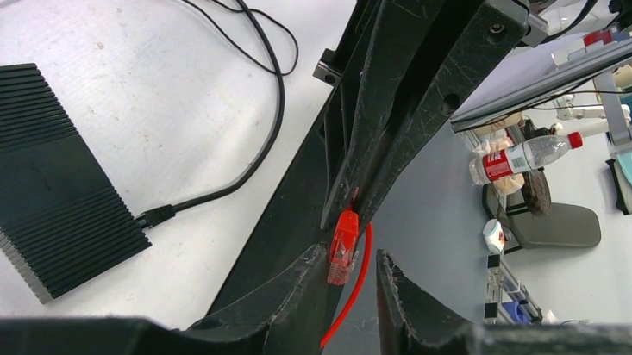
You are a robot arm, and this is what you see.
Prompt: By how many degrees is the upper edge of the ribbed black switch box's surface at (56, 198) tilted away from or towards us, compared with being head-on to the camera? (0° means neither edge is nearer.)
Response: away from us by 15°

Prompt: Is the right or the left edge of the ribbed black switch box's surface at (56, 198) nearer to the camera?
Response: the left edge

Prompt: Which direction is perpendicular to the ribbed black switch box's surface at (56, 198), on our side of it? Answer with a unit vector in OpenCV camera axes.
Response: (0.68, -0.30, -0.67)

